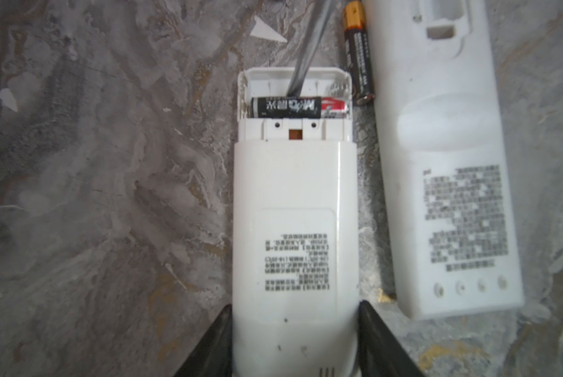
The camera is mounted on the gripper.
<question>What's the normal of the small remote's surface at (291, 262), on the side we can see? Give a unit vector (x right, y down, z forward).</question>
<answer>[-0.03, -0.08, -1.00]</answer>
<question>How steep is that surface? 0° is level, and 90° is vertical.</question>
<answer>2°</answer>
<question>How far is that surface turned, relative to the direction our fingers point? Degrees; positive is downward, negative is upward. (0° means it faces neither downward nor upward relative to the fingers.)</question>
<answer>-30</answer>
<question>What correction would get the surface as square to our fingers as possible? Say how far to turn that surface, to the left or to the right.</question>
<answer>turn it left by 1°</answer>
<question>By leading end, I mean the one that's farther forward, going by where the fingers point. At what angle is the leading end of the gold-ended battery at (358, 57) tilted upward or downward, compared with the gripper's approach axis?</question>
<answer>up by 60°</answer>
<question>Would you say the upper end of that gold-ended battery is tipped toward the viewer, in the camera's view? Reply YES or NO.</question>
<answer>NO</answer>
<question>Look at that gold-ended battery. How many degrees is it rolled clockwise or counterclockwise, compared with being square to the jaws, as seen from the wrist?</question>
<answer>CCW by 6°</answer>
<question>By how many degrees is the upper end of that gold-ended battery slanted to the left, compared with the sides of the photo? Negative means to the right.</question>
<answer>7</answer>
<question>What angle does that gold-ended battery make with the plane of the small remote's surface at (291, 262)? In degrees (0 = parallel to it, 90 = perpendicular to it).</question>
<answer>0°</answer>
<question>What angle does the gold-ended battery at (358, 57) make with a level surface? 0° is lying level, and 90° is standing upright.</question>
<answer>0°</answer>
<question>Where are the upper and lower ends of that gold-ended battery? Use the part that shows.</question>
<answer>(352, 1) and (364, 104)</answer>
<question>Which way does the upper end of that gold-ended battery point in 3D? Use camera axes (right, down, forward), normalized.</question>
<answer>[-0.10, -0.99, 0.09]</answer>
